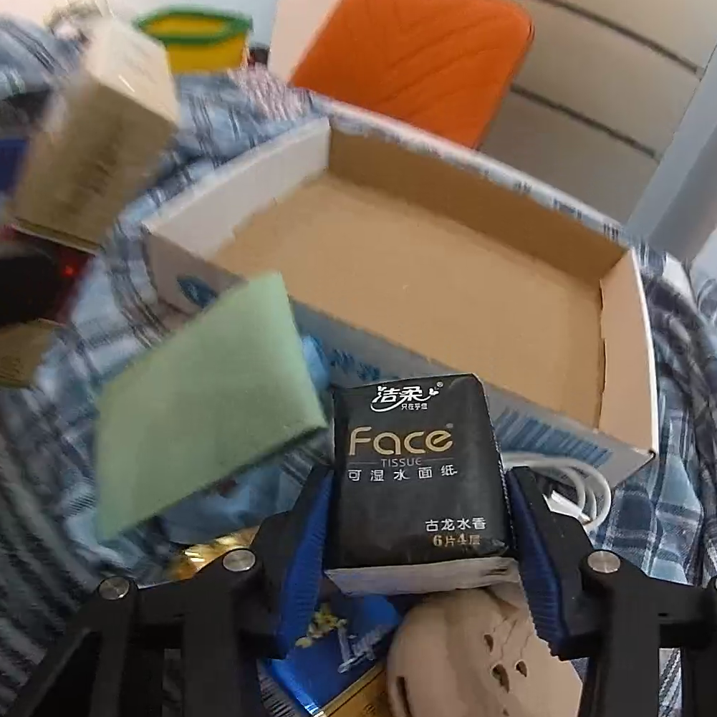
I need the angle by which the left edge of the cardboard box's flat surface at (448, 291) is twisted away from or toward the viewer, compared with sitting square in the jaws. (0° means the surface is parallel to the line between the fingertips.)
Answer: 15° toward
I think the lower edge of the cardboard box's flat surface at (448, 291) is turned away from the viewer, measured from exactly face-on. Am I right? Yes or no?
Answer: no
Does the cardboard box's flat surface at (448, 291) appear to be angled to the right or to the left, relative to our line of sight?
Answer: right
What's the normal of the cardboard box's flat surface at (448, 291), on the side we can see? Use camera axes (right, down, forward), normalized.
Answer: [0.15, -0.62, -0.77]
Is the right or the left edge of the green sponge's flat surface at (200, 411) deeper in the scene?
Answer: left
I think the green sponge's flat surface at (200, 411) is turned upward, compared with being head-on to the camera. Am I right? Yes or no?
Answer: yes
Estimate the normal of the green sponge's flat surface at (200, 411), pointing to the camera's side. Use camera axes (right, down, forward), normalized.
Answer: [-0.40, -0.50, -0.77]
